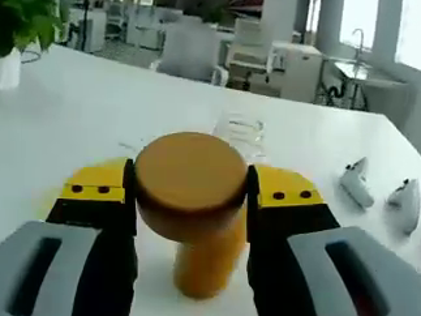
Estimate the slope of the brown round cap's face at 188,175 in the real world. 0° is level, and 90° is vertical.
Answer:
18 degrees
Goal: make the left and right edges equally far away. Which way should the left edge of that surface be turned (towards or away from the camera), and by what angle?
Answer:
turn it 3 degrees away from the camera
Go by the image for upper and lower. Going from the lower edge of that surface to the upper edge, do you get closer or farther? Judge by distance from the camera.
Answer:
farther
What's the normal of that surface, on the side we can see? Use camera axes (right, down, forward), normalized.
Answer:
x=0.08, y=-0.66, z=-0.75
